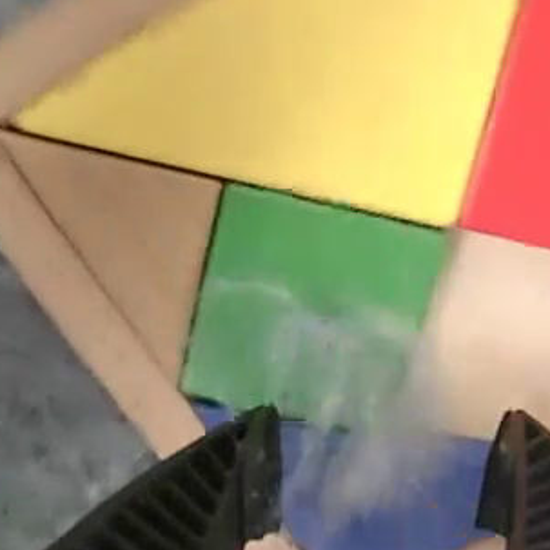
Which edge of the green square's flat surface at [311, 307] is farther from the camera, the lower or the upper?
the lower edge

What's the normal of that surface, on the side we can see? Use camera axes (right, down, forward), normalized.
[-0.04, 0.24, -0.97]

